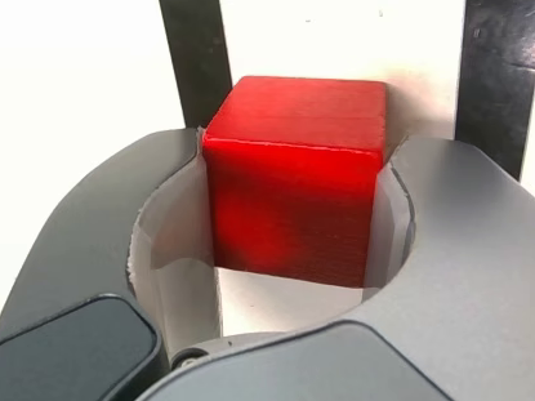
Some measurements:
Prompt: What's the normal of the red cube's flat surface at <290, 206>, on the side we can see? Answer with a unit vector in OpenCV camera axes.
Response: x=-0.19, y=0.49, z=-0.85

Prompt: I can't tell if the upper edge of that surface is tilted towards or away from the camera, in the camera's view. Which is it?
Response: towards the camera

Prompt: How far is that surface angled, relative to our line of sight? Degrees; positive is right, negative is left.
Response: -10

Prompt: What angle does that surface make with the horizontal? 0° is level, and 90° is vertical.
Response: 5°

